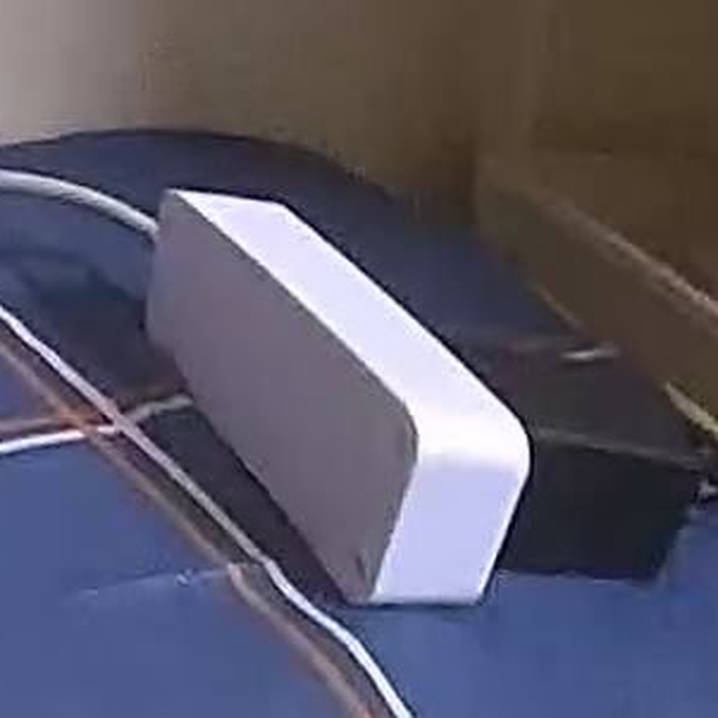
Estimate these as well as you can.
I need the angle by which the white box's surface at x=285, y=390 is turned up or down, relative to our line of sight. up by 3°
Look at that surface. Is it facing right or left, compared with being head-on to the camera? left
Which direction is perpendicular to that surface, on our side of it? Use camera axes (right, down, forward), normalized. [-0.83, -0.05, -0.56]
